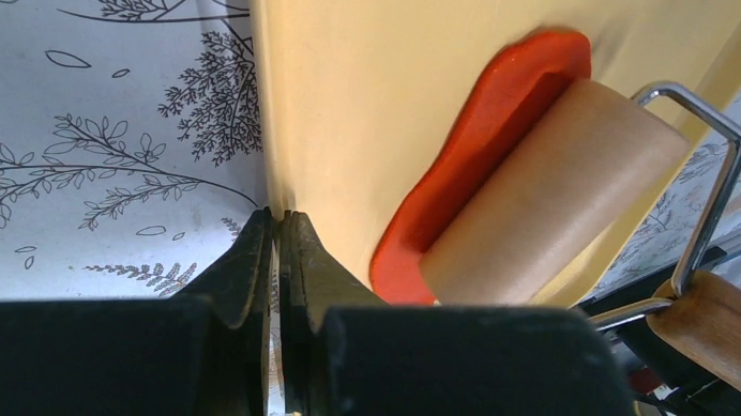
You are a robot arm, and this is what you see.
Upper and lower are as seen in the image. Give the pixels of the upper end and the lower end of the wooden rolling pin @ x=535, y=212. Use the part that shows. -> x=640, y=105 and x=444, y=305
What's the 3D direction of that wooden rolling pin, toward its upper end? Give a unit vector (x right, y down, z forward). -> x=0.60, y=-0.74, z=-0.30
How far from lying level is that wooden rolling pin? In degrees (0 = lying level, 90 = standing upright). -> 2 degrees.
